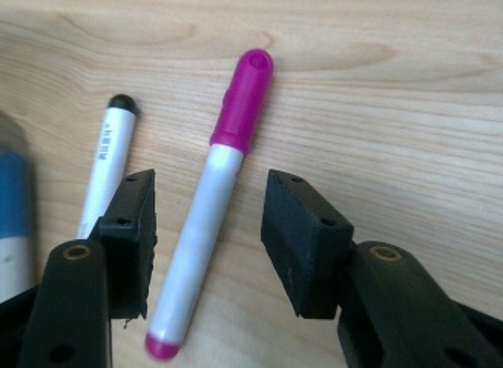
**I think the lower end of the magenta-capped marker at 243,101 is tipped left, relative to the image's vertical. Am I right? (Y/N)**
Y

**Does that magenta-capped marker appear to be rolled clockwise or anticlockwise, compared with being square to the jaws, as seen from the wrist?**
clockwise

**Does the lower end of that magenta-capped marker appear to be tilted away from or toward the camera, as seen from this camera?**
toward

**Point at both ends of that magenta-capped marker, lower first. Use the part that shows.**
227,148 and 261,49

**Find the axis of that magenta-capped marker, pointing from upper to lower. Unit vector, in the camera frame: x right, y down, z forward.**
x=-0.31, y=0.93, z=-0.18

